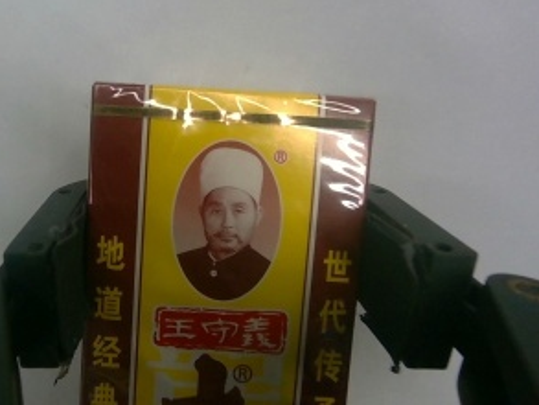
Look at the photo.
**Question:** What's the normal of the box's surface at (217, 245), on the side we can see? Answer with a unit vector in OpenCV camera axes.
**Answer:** (0.19, 0.18, -0.96)

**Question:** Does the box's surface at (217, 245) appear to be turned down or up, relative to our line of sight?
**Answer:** down

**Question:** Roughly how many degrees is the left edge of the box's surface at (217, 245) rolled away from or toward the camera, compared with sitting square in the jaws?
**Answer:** 1° away

